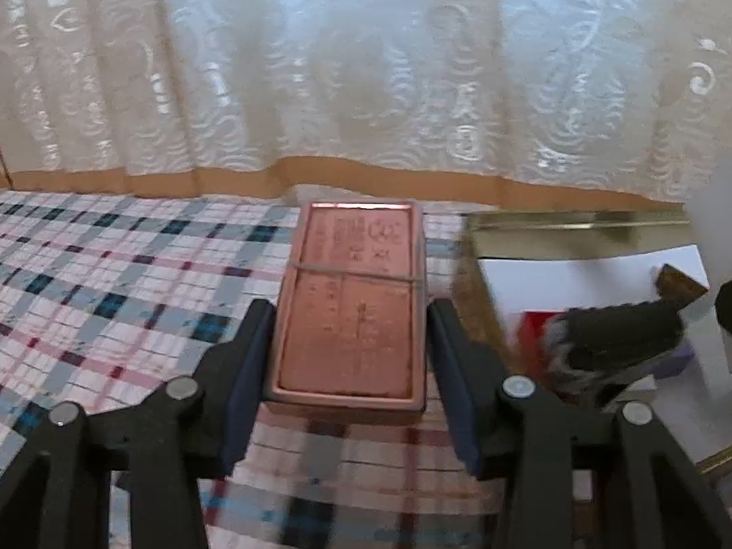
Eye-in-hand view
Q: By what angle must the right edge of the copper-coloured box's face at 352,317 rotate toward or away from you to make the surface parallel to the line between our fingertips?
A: turn it away from me by 2 degrees
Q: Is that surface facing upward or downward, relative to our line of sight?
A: up
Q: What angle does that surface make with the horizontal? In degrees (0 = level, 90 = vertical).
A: 16 degrees
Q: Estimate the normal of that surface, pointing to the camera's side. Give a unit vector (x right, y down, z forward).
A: [0.01, -0.58, -0.81]
